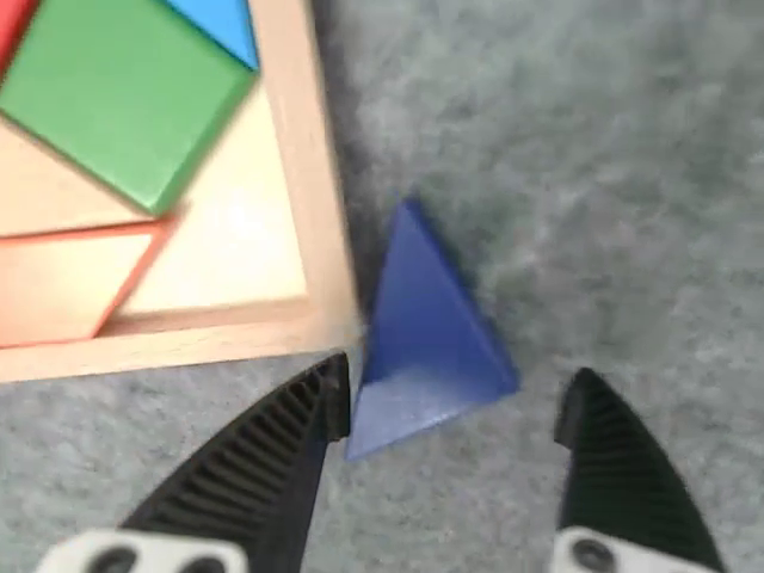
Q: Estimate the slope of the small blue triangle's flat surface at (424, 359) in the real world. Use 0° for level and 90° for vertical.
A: 5°
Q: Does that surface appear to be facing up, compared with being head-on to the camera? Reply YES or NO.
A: NO
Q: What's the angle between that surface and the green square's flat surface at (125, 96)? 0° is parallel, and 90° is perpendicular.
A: 4°
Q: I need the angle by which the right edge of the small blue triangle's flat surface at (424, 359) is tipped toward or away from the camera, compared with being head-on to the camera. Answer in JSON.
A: {"direction": "toward", "degrees": 1}
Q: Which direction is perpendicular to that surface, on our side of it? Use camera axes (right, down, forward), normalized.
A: x=-0.09, y=0.39, z=-0.92
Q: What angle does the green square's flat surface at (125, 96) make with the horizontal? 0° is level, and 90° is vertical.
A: 3°
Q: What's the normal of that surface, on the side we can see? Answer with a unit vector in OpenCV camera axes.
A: x=-0.02, y=0.39, z=-0.92
